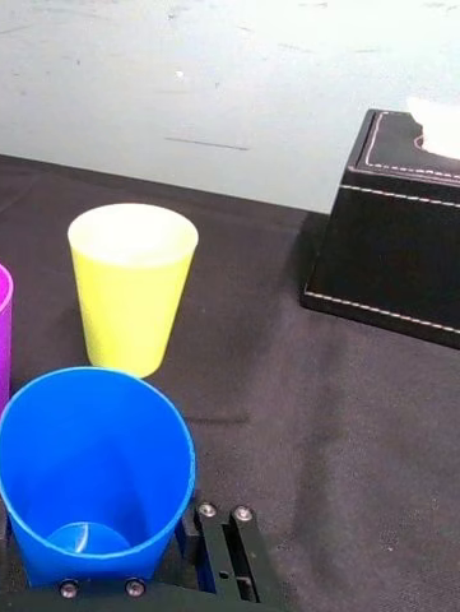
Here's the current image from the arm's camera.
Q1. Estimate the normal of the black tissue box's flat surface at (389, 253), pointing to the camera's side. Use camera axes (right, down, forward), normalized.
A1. [-0.27, 0.54, -0.80]

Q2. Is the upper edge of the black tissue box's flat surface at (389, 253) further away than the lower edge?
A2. no

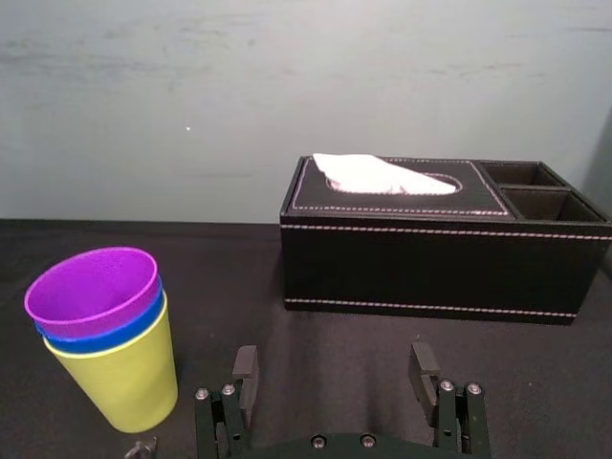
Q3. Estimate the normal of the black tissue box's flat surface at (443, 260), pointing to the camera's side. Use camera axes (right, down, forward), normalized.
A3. [-0.11, 0.53, -0.84]

